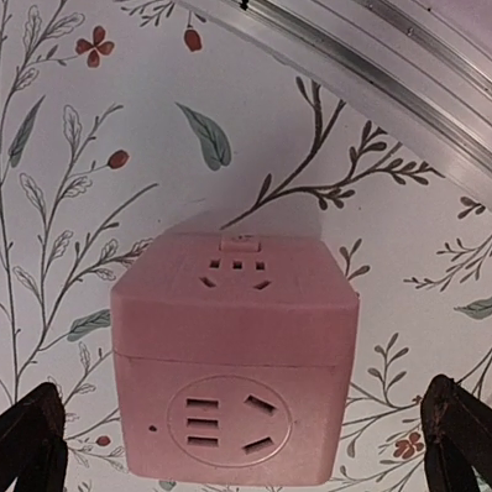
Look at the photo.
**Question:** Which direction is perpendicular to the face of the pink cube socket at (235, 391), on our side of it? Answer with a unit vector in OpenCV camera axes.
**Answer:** x=-0.01, y=0.27, z=-0.96

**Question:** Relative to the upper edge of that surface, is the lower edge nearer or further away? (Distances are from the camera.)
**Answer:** Further away.

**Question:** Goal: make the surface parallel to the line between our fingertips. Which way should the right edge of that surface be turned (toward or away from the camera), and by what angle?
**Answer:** Turn it 2 degrees away from the camera.

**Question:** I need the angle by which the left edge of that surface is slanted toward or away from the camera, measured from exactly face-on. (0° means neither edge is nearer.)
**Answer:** 3 degrees away from the camera.

